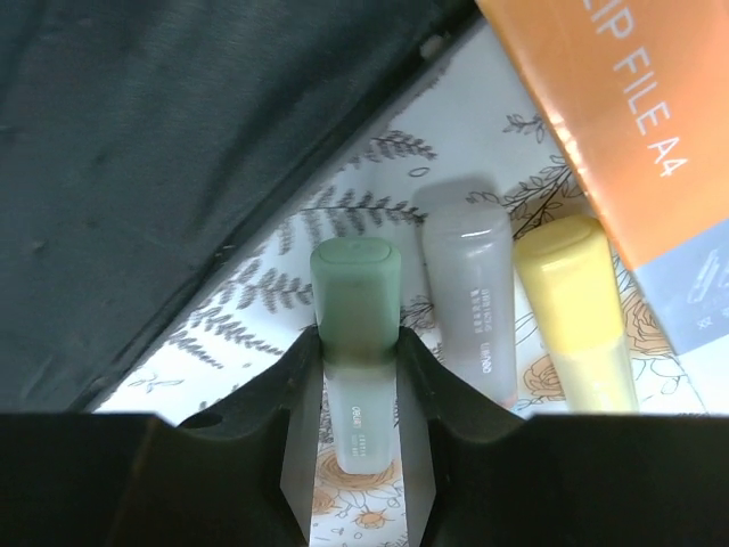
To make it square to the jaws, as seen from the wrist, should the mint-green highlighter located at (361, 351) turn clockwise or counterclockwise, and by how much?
Turn it 1 degree clockwise.
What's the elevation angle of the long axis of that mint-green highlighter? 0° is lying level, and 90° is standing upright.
1 degree.
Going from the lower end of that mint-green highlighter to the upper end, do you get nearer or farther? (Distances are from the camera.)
Nearer.
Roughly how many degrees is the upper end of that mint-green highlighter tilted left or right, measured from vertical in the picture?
2 degrees left.
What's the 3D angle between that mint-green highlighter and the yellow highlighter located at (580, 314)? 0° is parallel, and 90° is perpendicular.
26 degrees.
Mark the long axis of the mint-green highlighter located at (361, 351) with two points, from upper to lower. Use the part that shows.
(356, 238) and (366, 473)
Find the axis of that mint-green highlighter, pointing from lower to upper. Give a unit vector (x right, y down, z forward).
(-0.02, -0.81, -0.59)
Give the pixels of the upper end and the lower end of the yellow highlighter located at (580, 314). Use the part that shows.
(553, 220) and (608, 415)
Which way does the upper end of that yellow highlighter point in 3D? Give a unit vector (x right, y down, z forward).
(-0.46, -0.69, -0.56)
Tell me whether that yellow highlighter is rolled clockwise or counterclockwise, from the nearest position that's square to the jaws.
Counterclockwise.
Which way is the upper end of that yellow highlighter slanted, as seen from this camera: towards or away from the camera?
Towards.
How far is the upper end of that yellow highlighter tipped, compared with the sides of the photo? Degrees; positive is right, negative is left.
-16
